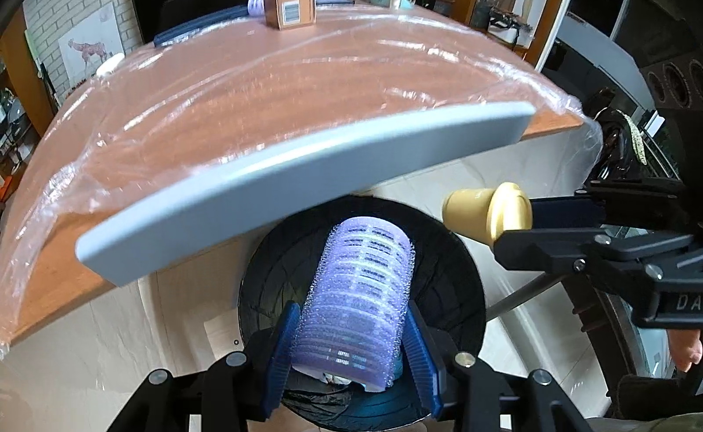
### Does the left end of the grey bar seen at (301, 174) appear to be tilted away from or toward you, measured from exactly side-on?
toward me

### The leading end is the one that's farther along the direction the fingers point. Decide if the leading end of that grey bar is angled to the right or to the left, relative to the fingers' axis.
to the right

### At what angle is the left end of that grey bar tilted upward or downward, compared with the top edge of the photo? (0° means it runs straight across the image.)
19° downward

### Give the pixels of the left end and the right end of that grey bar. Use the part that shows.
(84, 277) and (537, 116)

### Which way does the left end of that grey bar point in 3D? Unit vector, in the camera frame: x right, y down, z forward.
x=-0.89, y=0.35, z=-0.29

